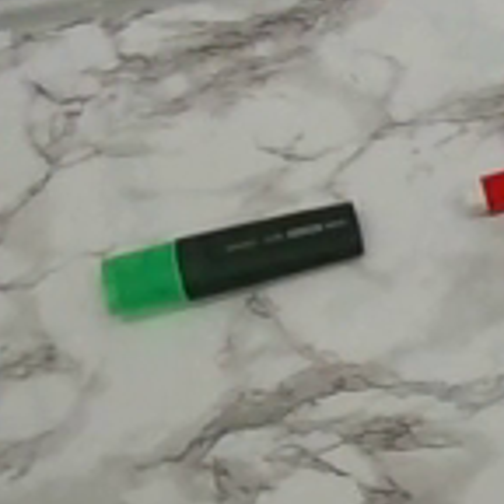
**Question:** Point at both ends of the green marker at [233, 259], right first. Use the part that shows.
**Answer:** [360, 228] and [102, 291]

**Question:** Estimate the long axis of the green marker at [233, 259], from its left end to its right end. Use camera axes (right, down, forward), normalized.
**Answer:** x=0.96, y=-0.25, z=-0.12

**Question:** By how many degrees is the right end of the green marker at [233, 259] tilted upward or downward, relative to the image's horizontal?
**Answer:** Up by 14°.

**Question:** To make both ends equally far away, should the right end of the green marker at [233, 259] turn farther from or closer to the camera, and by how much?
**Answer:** Turn it farther from the camera by 8°.

